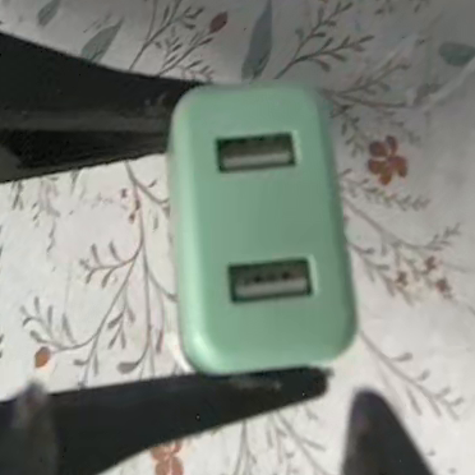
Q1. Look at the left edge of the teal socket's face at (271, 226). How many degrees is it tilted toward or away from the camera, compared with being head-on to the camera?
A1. 7° toward the camera.

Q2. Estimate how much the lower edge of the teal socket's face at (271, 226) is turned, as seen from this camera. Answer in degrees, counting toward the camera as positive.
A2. 7

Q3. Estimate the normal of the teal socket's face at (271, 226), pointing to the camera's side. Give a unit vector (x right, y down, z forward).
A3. x=0.09, y=-0.11, z=-0.99

